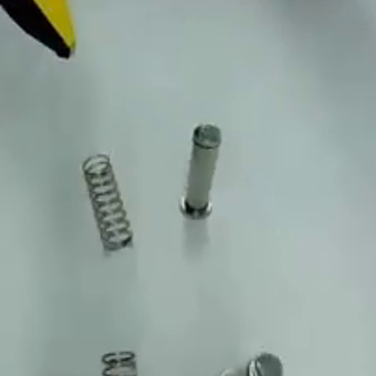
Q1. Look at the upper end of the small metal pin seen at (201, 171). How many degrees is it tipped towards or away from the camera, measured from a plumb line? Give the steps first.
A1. Ends: upper (209, 125); lower (194, 217)
Axis, lower to upper (right, down, forward): [0.06, -0.54, -0.84]
Up: [0.06, -0.57, -0.82]
Result: 2 degrees towards

